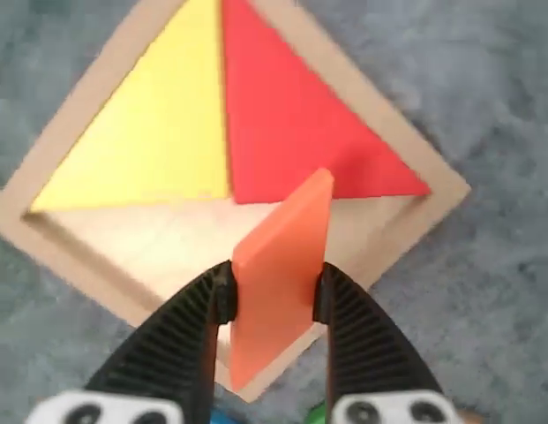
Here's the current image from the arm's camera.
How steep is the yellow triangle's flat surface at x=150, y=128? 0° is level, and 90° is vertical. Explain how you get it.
Normal (right, down, forward): (0.02, 0.29, -0.96)
Up: (0.02, 0.30, -0.95)
Result: 1°

